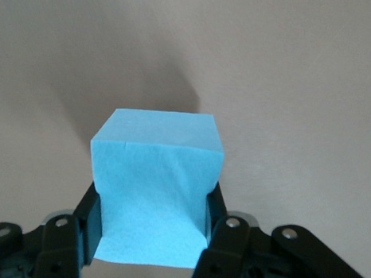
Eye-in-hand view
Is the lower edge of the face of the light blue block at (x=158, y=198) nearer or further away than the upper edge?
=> Further away.
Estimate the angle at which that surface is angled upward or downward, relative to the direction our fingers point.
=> 11 degrees downward.
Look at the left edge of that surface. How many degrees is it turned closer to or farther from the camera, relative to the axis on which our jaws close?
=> 0 degrees.
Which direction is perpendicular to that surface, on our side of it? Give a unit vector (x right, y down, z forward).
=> x=0.03, y=0.42, z=-0.91
